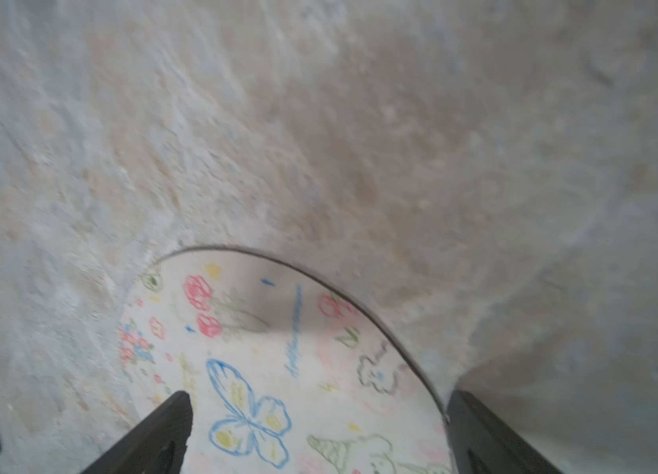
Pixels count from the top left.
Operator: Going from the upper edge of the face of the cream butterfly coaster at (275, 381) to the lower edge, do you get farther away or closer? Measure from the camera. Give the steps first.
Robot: Normal (right, down, forward): [-0.31, 0.26, -0.91]
Result: farther away
